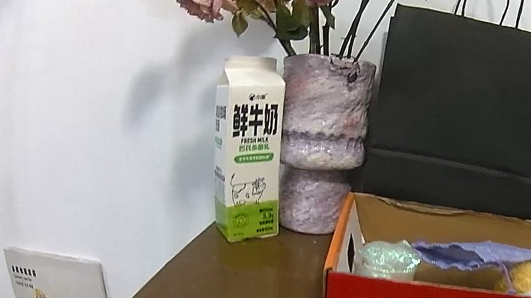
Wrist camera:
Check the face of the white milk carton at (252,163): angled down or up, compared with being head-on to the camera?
down
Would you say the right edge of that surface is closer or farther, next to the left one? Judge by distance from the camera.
farther
